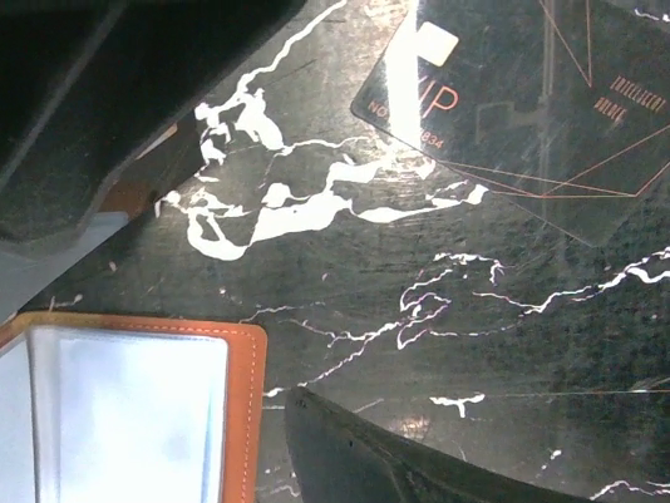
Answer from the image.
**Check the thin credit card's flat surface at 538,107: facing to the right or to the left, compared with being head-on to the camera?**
Right.

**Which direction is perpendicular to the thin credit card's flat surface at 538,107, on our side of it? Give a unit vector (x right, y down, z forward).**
(0.14, 0.20, -0.97)

